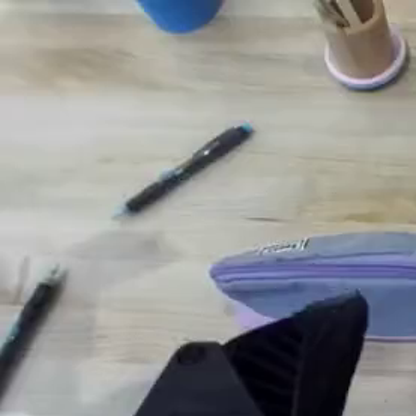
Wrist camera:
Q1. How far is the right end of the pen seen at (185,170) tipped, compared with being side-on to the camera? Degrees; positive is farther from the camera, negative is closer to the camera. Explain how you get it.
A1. Ends: right (250,126); left (116,218)
Axis, left to right (right, down, forward): [0.78, -0.62, -0.12]
Result: -6

